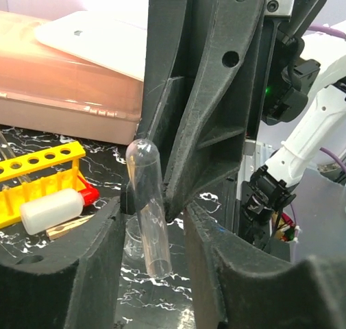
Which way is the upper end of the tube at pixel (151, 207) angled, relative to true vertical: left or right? left
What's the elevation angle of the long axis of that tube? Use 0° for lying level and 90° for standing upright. 63 degrees
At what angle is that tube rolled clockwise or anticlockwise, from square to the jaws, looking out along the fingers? 8 degrees anticlockwise
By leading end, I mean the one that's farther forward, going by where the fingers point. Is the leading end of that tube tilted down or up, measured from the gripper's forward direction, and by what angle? 64 degrees up
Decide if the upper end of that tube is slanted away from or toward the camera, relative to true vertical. away
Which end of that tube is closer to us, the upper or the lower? upper
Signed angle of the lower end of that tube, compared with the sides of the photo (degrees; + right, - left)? 9
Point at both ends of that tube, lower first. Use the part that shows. (162, 278) and (140, 139)
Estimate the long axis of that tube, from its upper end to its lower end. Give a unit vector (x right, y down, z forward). (0.10, 0.91, 0.40)
